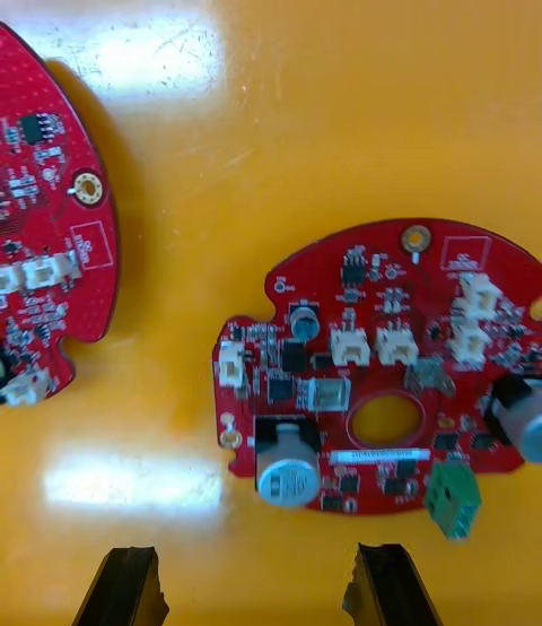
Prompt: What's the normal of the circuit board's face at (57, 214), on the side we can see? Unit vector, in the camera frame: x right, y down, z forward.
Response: [-0.05, 0.27, -0.96]

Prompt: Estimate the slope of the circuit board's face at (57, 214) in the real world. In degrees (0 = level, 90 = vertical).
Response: 6°

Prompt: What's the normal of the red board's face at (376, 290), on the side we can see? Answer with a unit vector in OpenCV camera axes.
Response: [0.04, 0.42, -0.91]

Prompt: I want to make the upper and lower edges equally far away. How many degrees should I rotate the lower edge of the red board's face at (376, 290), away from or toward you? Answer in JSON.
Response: {"turn": "toward", "degrees": 23}

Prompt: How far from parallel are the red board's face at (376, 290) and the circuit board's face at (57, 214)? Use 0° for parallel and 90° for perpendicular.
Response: 11°

